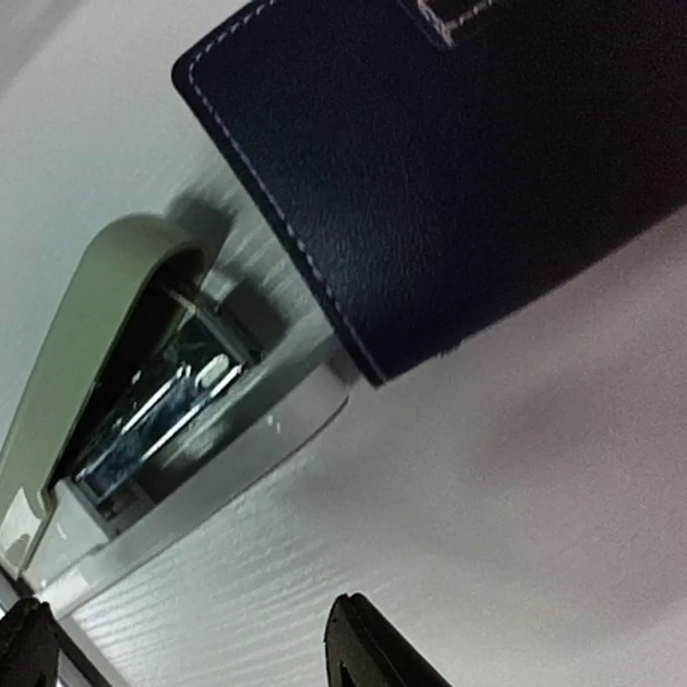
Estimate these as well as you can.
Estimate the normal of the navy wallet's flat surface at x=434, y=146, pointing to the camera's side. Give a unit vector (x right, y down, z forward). [-0.10, 0.23, -0.97]
